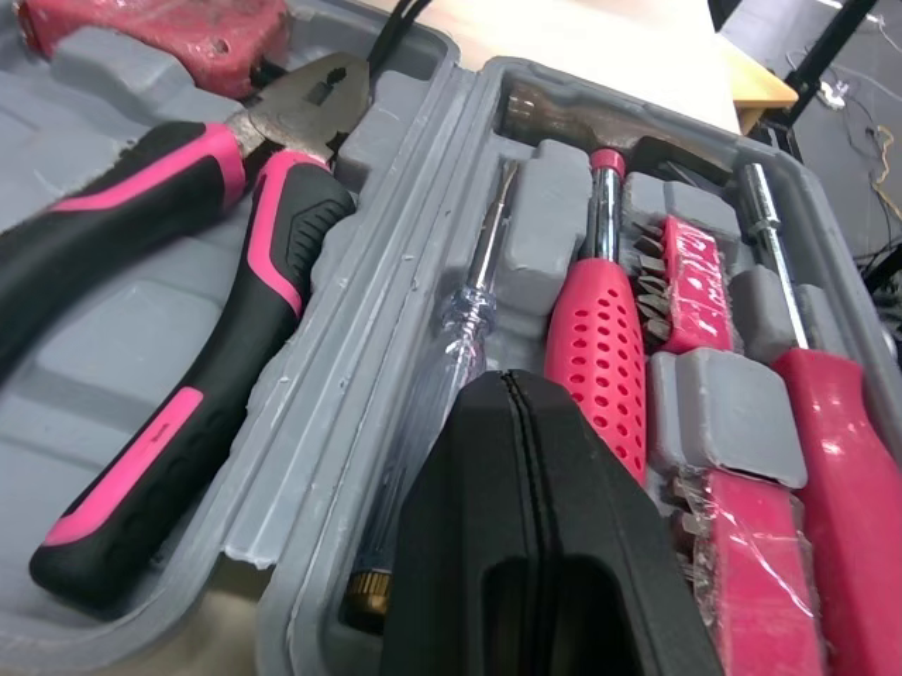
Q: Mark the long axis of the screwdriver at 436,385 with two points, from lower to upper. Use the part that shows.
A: 343,622 and 524,164
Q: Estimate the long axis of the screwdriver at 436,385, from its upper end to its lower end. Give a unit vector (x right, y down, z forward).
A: x=-0.30, y=0.74, z=-0.60
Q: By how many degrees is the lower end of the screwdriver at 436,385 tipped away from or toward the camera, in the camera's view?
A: 39 degrees toward
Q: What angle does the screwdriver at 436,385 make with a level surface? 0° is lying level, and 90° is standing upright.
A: 5 degrees
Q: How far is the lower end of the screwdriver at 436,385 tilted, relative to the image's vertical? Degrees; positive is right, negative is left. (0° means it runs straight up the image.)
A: -22
